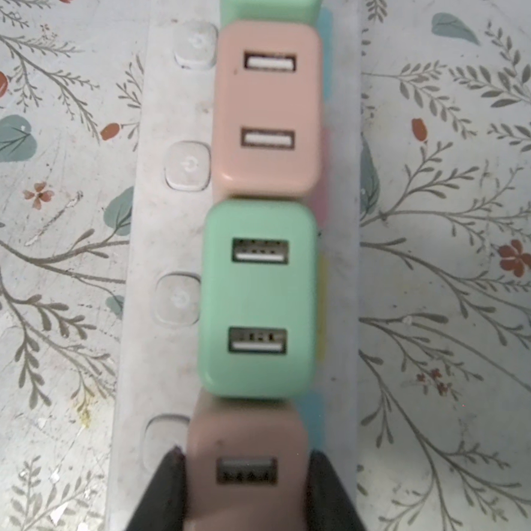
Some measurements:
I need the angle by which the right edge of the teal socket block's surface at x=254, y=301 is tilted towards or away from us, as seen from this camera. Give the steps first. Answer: Normal (right, down, forward): (0.07, -0.10, -0.99)
Result: away by 3 degrees
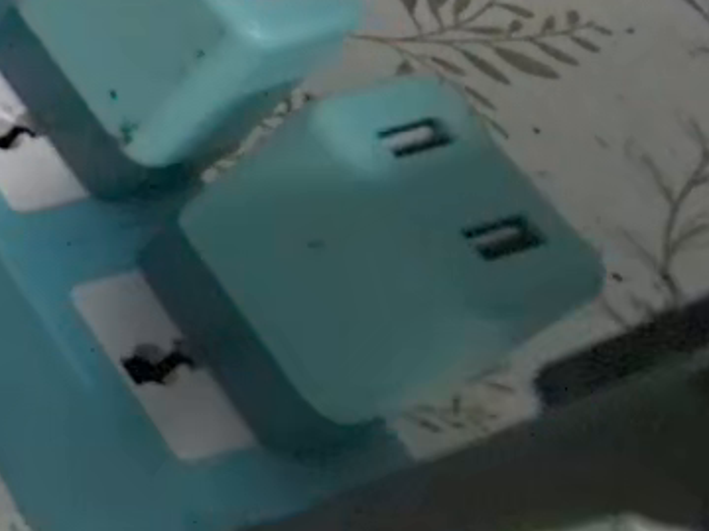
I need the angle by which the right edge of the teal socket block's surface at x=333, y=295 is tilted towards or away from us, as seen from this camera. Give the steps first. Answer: Normal (right, down, forward): (-0.50, 0.12, -0.86)
Result: towards by 31 degrees
